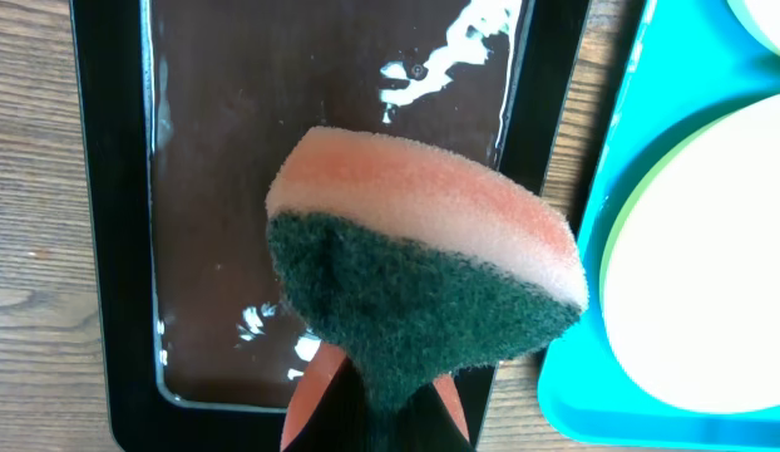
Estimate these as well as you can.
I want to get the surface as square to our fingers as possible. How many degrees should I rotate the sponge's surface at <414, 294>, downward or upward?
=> turn it up by 3°
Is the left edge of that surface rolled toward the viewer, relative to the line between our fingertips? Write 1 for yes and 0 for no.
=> 0
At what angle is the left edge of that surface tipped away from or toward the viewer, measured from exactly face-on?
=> away by 8°
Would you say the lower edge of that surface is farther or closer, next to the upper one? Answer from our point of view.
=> farther
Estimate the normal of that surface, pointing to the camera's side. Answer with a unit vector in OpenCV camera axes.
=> x=-0.15, y=0.48, z=-0.87
